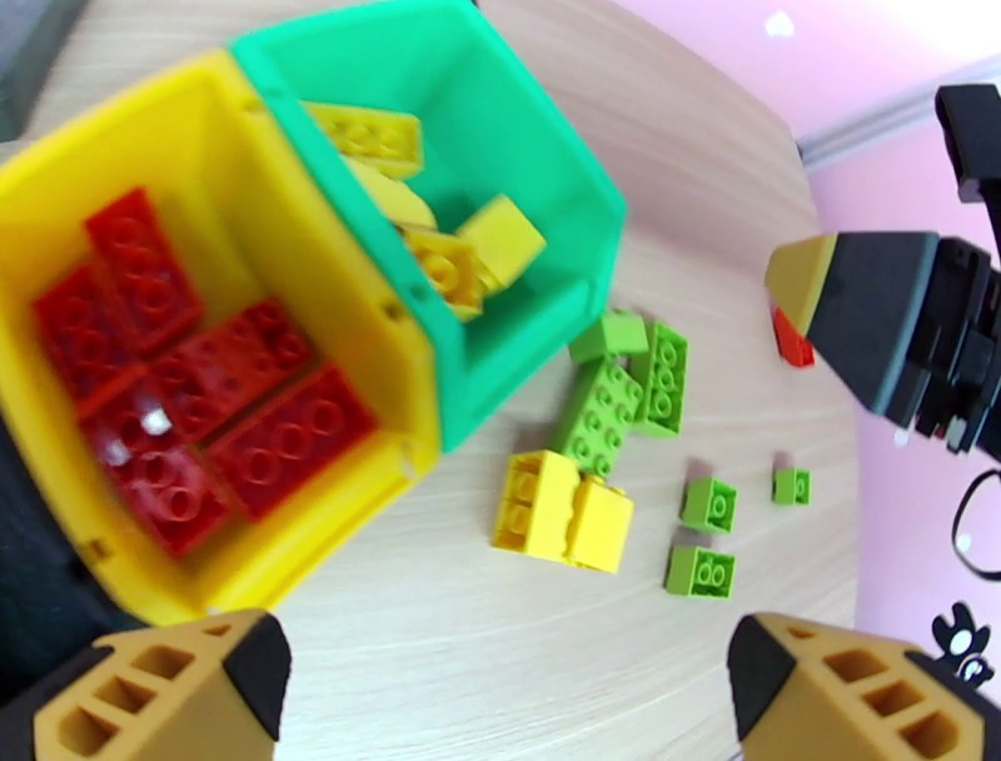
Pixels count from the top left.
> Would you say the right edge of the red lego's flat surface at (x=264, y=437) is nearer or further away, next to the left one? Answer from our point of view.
further away
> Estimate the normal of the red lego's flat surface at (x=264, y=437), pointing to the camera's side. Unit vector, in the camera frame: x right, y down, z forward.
[0.57, -0.14, -0.81]
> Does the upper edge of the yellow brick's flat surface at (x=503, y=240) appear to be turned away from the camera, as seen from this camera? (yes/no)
yes
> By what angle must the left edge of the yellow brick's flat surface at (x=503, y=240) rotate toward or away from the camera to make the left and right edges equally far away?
turn it away from the camera by 34°
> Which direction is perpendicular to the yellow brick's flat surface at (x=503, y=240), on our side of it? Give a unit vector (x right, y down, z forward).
[0.52, -0.15, -0.84]
